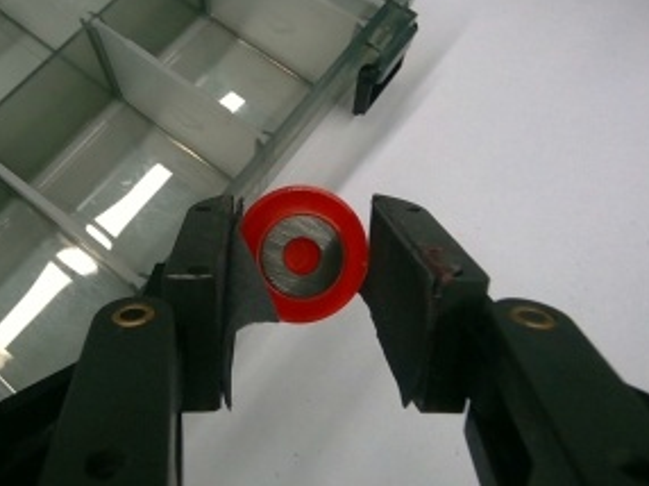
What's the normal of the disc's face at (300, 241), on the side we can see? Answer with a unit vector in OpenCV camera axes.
[0.16, 0.06, -0.99]
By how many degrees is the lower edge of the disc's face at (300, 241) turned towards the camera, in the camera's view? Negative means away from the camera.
-3
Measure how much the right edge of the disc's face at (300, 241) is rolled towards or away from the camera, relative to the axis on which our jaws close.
away from the camera by 1 deg
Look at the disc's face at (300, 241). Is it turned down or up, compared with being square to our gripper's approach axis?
up
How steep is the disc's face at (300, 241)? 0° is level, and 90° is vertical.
19 deg
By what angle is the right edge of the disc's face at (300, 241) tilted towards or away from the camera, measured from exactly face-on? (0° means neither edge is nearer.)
away from the camera by 7 deg
